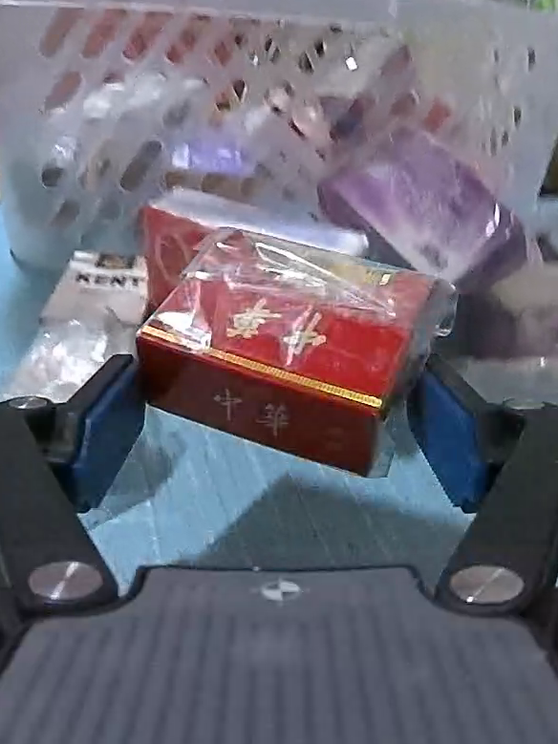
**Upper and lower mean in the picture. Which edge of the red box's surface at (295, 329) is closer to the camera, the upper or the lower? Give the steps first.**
Normal (right, down, forward): x=-0.06, y=-0.64, z=-0.76
Result: lower

